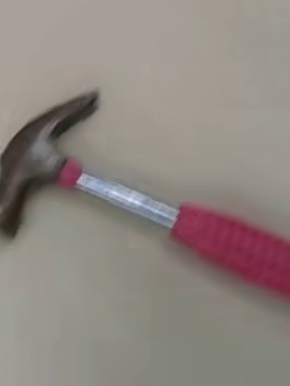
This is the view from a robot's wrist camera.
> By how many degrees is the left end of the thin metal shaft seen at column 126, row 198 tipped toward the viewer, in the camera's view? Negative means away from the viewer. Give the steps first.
Ends: left column 78, row 178; right column 176, row 219
Axis, right to left (right, down, forward): [-0.93, -0.37, 0.02]
Result: -3
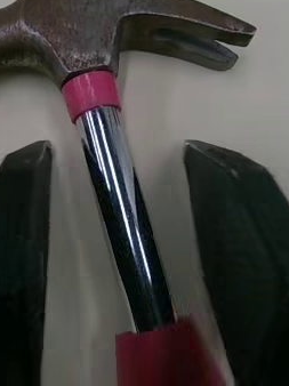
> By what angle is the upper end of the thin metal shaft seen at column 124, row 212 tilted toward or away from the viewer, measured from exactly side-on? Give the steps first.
Ends: upper column 95, row 108; lower column 157, row 328
Axis, lower to upper (right, down, forward): [-0.28, -0.95, 0.12]
Result: 6° away
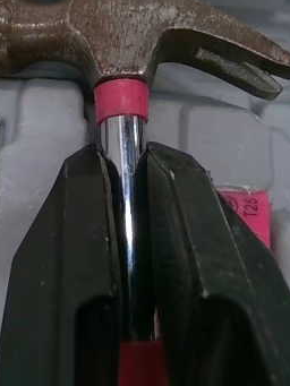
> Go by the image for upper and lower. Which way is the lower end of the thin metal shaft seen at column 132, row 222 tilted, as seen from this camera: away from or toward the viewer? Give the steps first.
Ends: lower column 144, row 340; upper column 121, row 115
Axis, upper to lower (right, down, forward): [0.11, 0.95, -0.29]
Result: toward
